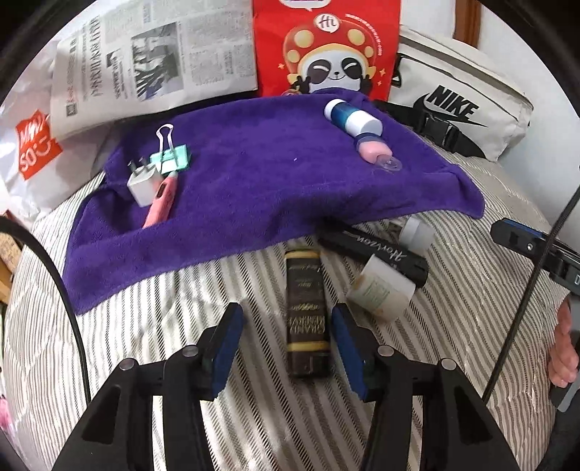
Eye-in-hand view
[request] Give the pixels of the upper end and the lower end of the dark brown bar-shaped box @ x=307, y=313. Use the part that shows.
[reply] x=302, y=247 and x=311, y=379
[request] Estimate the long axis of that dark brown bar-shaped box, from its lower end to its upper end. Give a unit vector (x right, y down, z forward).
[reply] x=-0.04, y=-0.79, z=0.62
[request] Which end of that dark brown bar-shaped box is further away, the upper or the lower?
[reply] the upper end
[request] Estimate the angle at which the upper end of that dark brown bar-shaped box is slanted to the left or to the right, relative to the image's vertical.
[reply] 4 degrees to the left
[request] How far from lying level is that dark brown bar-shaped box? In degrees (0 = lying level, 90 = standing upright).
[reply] 1 degree
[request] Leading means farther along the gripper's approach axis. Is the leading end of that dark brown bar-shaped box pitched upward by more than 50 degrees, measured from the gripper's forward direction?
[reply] nope
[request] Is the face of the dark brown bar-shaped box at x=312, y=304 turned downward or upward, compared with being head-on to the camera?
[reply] upward
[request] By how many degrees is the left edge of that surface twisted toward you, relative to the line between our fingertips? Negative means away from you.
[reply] -5
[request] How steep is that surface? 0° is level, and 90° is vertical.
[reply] 4 degrees
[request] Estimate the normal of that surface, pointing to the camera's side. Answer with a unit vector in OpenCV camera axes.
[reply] x=-0.05, y=-0.63, z=-0.78
